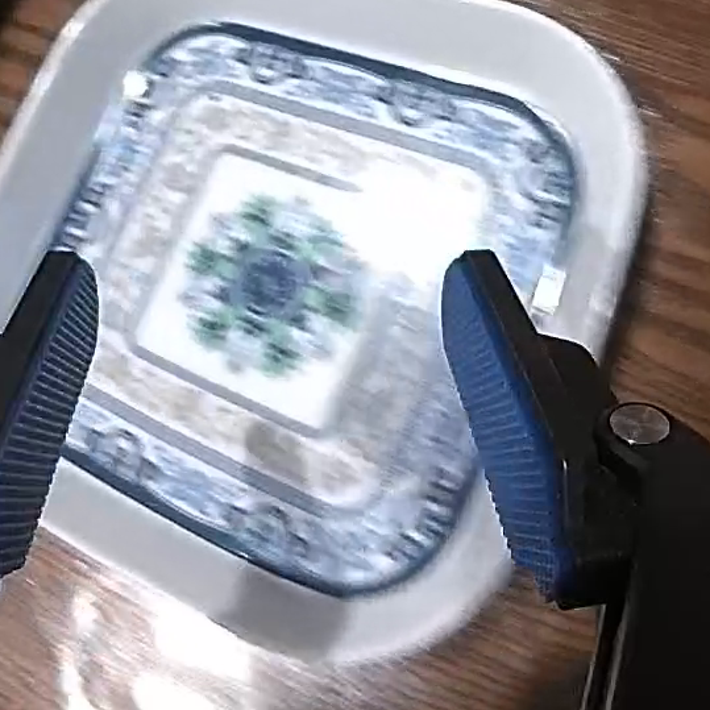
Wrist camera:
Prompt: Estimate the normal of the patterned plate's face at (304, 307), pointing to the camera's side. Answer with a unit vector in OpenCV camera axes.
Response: x=-0.21, y=-0.11, z=-0.97

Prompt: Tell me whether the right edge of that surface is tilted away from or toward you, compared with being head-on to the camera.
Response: Toward.

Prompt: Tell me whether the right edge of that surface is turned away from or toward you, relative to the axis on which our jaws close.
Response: Toward.

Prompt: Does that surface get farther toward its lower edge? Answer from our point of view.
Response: Nope.

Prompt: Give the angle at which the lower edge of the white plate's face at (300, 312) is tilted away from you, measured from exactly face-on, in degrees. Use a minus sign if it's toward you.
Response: -10

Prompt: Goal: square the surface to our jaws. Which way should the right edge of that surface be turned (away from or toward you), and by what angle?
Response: Turn it away from me by 18°.

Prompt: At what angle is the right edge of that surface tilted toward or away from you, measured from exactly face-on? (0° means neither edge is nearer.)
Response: Toward by 16°.

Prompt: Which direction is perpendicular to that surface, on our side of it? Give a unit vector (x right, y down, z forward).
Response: x=-0.21, y=-0.11, z=-0.97

